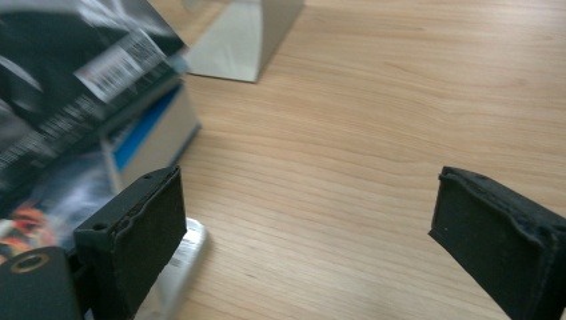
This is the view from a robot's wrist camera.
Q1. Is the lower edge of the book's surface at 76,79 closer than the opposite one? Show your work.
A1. Normal (right, down, forward): [0.38, -0.14, -0.91]
Result: Yes

